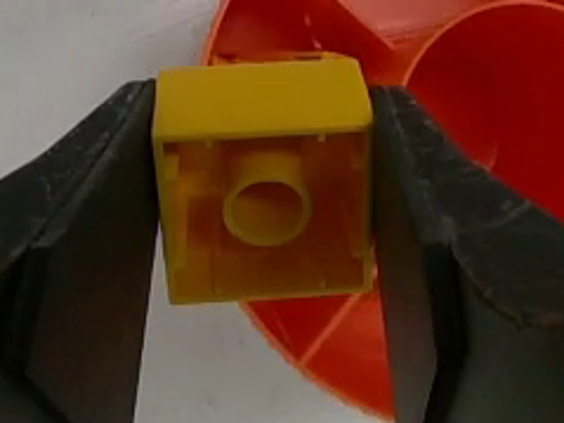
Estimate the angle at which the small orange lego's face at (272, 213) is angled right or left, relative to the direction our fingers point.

right by 5 degrees

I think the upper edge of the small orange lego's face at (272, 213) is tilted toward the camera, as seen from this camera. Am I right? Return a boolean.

true

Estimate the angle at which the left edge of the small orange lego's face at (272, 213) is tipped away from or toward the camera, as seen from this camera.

toward by 4 degrees

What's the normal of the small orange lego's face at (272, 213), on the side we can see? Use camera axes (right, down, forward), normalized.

(0.06, 0.55, -0.83)

